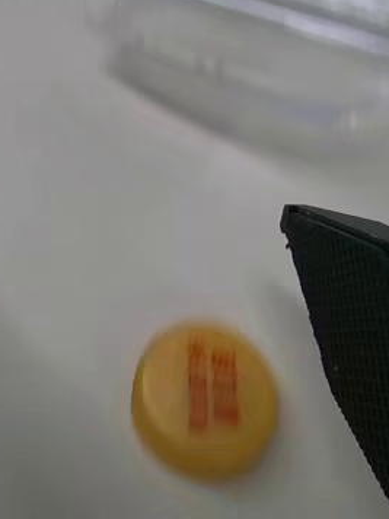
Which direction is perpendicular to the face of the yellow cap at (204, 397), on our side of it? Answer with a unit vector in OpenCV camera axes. (0.23, -0.44, -0.87)
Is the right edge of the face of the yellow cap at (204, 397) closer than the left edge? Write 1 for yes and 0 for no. 0
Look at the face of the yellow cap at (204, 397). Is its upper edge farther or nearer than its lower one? farther
